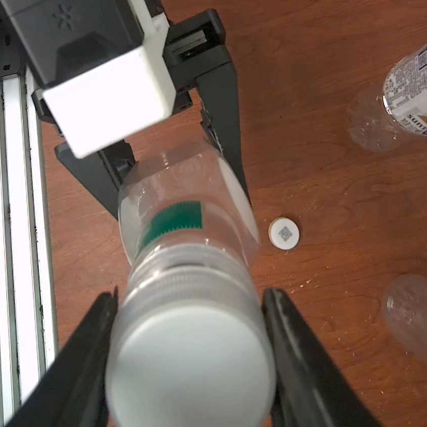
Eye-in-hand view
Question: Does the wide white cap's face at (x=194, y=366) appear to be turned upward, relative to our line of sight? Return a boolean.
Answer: False

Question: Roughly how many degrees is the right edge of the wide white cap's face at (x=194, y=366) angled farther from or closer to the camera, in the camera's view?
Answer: Farther by 2 degrees.

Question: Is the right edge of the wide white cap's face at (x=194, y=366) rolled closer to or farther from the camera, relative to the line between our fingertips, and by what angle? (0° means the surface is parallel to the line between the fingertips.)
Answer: Farther by 2 degrees.

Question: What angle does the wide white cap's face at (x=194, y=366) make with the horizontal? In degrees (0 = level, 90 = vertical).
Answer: 14 degrees.

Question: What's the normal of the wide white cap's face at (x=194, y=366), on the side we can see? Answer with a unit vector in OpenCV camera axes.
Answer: x=0.08, y=0.28, z=-0.96

